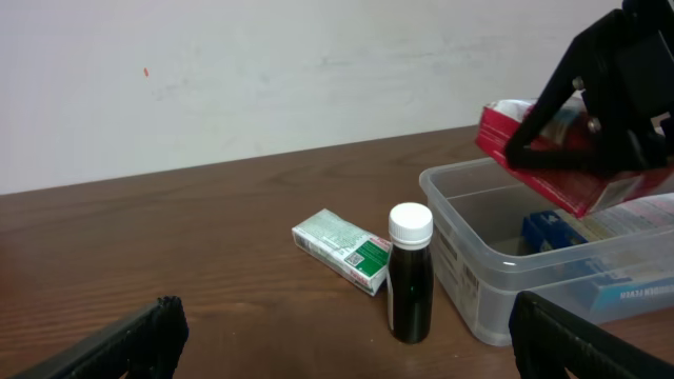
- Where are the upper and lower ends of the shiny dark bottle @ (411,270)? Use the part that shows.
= (413,203) and (408,343)
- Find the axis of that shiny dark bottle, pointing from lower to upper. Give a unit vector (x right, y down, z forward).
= [-0.06, -0.91, -0.40]
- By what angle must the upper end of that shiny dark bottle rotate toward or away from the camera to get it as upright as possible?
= turn it 7° toward the camera
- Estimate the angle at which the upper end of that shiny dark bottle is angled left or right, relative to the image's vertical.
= 2° right
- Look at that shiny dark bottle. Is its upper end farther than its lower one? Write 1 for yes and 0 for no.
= 0
